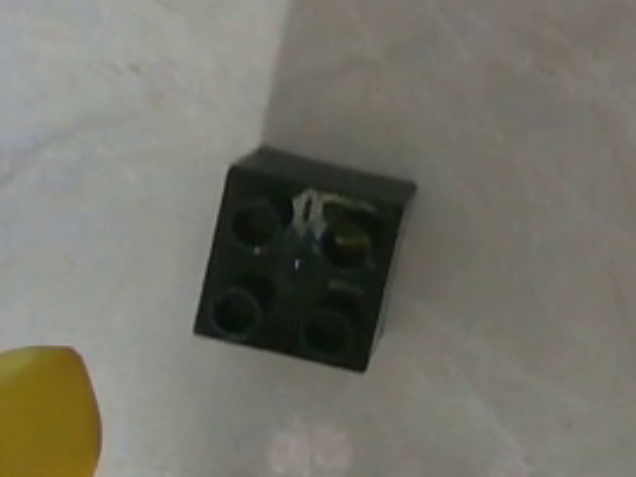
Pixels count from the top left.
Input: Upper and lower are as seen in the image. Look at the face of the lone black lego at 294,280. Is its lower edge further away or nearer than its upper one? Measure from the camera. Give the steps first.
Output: Normal (right, down, forward): (-0.18, 0.29, -0.94)
Result: Further away
